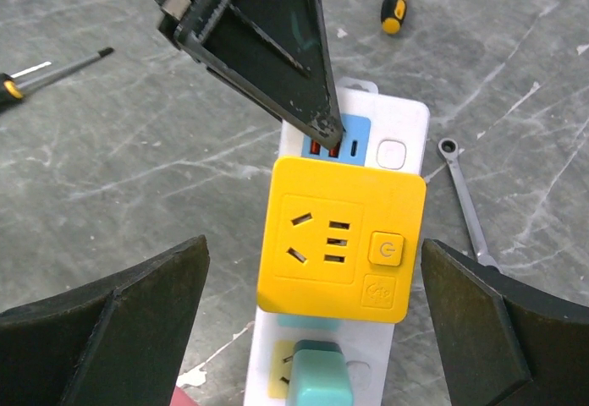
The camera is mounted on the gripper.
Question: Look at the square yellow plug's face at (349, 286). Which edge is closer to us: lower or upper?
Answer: upper

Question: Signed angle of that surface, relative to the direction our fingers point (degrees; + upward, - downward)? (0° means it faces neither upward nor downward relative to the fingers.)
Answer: 44

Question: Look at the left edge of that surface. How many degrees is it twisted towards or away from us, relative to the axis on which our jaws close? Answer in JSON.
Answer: {"direction": "towards", "degrees": 3}

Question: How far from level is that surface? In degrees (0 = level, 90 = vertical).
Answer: 25°

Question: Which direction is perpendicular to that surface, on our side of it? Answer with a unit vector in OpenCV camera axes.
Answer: x=-0.04, y=0.10, z=-0.99

